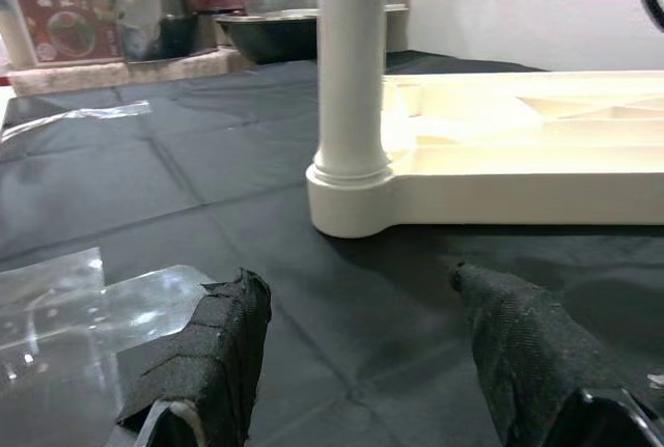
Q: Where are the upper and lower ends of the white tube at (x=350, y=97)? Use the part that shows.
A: (x=355, y=0) and (x=347, y=182)
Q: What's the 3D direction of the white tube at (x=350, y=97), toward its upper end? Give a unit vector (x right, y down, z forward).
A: x=0.02, y=-0.88, z=-0.48
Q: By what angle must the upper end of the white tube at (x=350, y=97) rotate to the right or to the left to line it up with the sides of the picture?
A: Turn it left by 3 degrees.
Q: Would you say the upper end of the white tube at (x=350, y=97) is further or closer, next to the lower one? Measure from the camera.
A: Closer.
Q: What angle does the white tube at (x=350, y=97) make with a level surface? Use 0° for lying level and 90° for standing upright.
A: 87 degrees.
